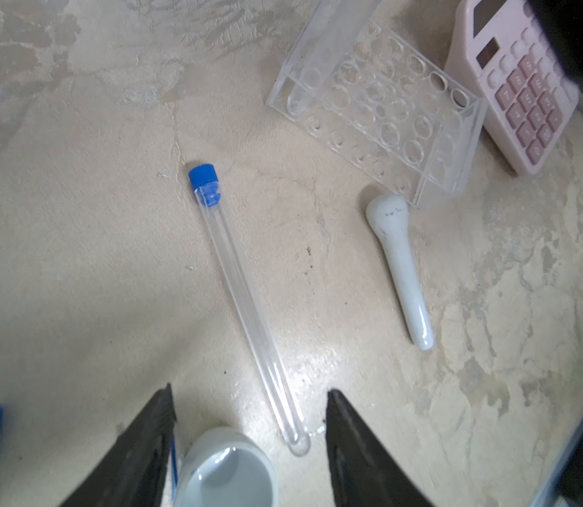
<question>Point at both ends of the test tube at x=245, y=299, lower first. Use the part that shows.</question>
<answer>x=302, y=456 and x=197, y=166</answer>
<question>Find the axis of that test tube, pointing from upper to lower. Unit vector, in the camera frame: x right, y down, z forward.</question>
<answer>(0.36, 0.93, 0.04)</answer>
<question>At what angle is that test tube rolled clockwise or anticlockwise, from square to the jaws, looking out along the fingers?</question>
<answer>anticlockwise by 24 degrees</answer>
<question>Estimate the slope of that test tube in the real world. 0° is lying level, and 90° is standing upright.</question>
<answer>1 degree</answer>
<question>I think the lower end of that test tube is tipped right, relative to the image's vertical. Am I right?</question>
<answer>yes</answer>
